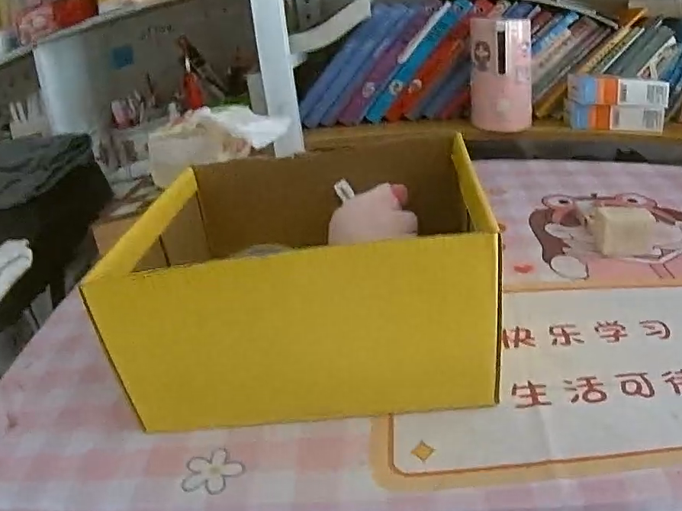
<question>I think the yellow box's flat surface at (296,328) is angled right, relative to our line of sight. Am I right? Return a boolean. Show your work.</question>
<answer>Normal (right, down, forward): [-0.07, 0.45, -0.89]
Result: false</answer>
